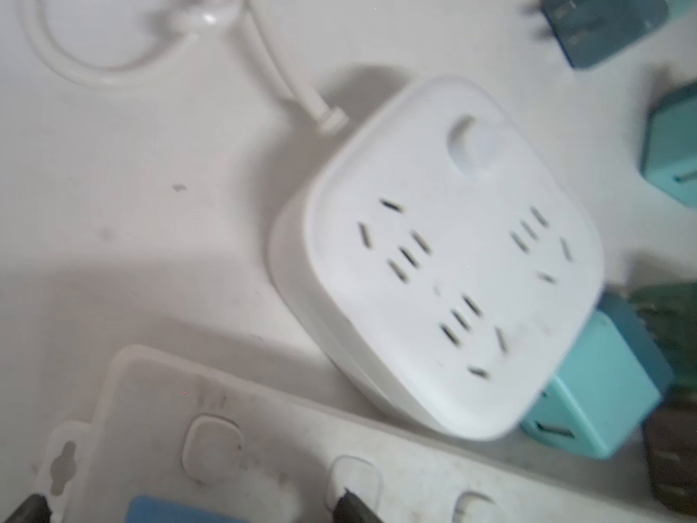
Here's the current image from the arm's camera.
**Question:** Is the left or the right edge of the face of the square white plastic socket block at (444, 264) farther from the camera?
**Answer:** right

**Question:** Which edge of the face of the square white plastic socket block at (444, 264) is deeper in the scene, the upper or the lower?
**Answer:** upper

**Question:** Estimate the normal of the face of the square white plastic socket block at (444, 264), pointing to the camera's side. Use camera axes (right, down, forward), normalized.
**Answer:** (0.56, -0.20, -0.80)

